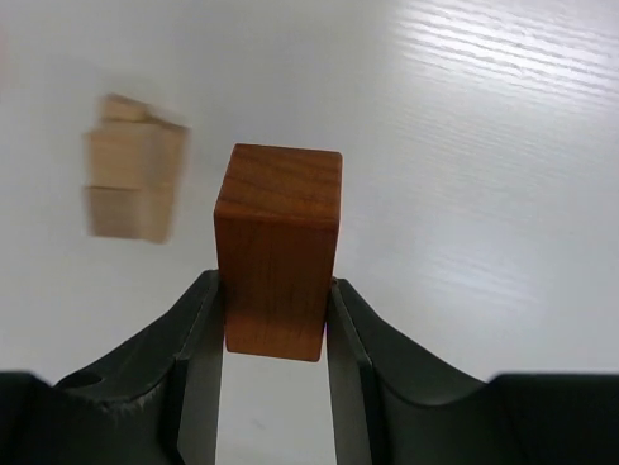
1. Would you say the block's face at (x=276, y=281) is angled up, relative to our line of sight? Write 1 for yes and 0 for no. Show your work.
Normal (right, down, forward): [-0.08, 0.69, -0.72]
Result: 0
